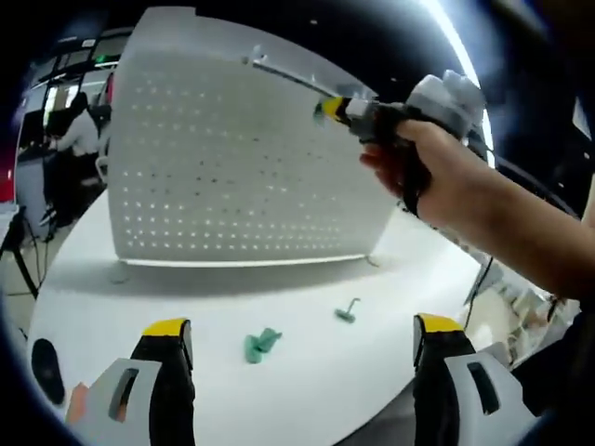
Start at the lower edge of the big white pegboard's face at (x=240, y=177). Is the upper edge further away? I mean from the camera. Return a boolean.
False
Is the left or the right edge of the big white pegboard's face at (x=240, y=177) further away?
Right
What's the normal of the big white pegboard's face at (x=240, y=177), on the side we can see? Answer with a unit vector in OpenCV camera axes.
[0.45, 0.49, -0.75]
